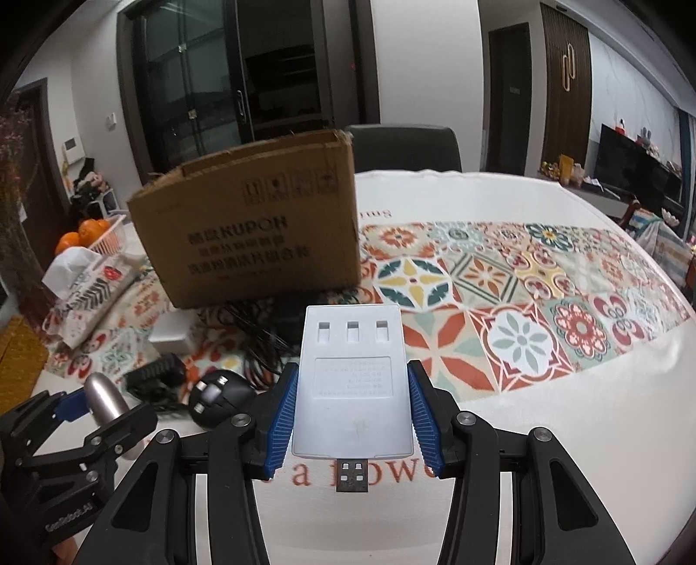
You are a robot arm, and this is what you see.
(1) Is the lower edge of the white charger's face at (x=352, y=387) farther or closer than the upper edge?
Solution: Closer.
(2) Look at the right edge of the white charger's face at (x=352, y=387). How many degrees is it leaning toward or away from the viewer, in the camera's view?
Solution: Toward the viewer by 1°.
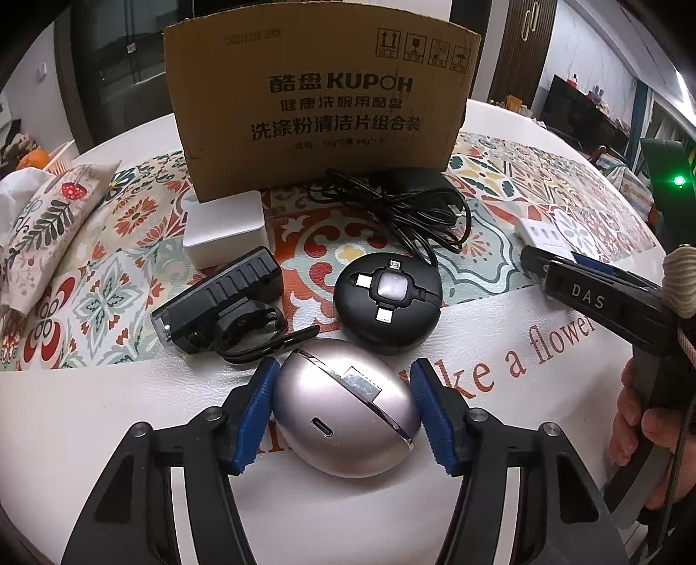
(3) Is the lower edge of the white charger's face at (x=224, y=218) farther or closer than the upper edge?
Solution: Closer.
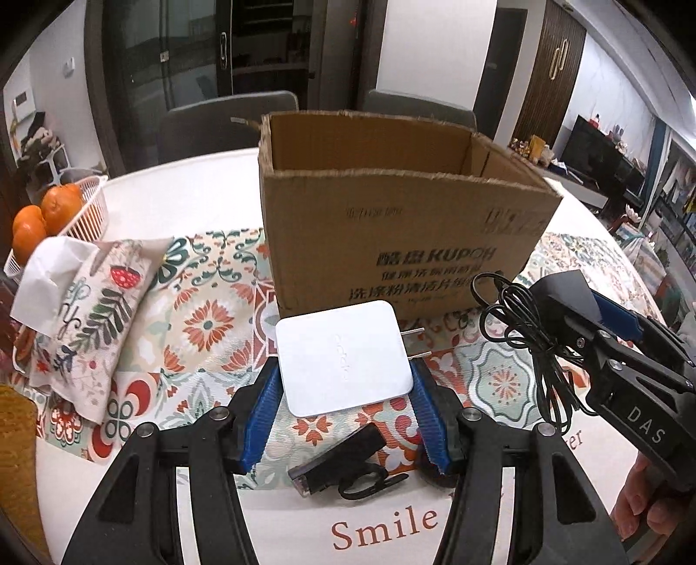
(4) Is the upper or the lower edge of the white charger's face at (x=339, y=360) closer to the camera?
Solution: The lower edge.
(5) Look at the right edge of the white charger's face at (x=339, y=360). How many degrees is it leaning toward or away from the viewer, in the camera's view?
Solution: Toward the viewer by 2°.
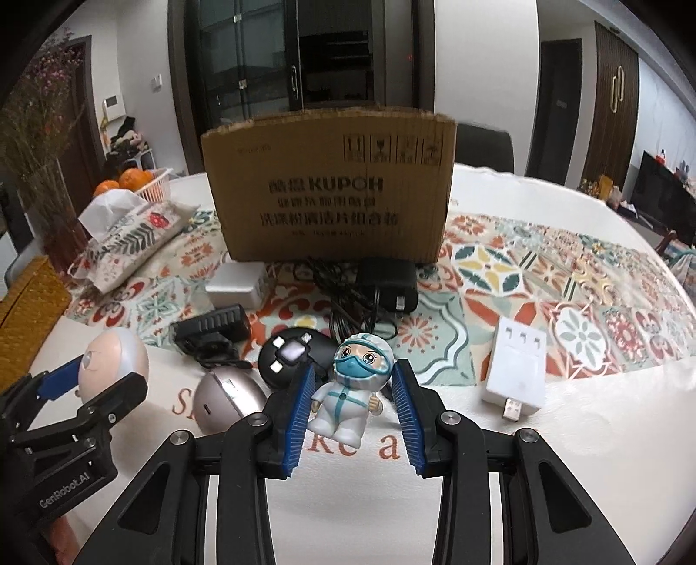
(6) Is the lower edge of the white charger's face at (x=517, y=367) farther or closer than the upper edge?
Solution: Closer.
